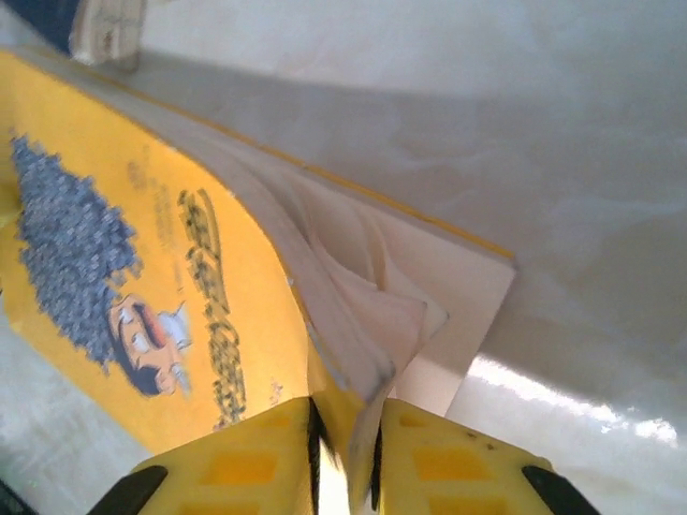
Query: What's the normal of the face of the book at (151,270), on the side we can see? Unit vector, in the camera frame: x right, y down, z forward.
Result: (-0.53, 0.29, -0.80)
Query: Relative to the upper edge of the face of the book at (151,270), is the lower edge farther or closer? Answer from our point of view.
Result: Farther.
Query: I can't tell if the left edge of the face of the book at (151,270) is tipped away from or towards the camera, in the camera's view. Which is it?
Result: Away.
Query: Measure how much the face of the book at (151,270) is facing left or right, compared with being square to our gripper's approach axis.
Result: Left by 32 deg.
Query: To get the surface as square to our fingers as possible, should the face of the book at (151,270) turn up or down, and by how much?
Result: Turn it down by 5 deg.
